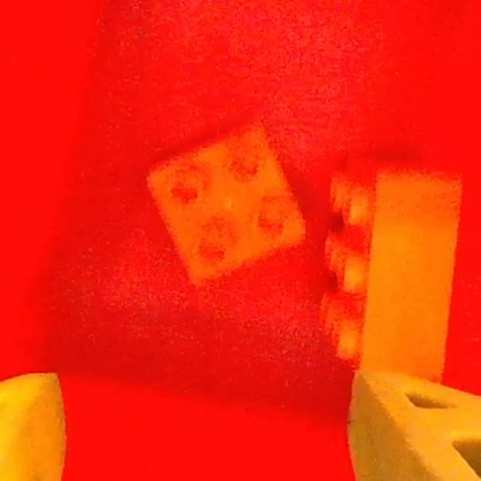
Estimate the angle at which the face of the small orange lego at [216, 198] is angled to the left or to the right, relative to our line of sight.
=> right by 1 degree
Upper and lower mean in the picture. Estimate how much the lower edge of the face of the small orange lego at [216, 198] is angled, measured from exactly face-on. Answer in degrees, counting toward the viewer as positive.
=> -8
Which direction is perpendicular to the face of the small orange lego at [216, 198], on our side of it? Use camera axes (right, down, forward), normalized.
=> x=0.05, y=0.20, z=-0.98
